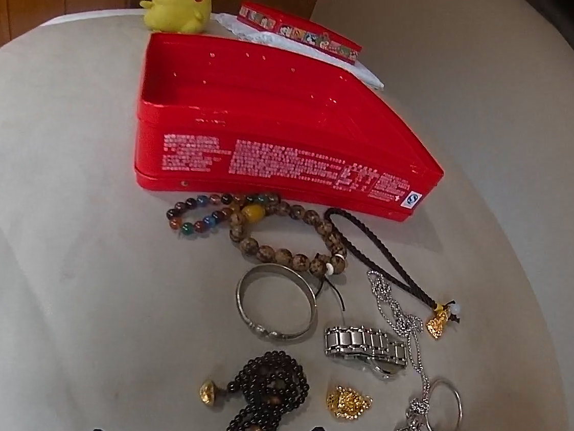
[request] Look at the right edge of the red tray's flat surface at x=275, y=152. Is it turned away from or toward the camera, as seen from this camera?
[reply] Away from the camera.
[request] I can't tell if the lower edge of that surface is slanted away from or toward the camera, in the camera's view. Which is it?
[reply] Away from the camera.
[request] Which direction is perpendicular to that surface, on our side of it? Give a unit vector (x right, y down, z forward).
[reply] (0.24, 0.71, -0.66)
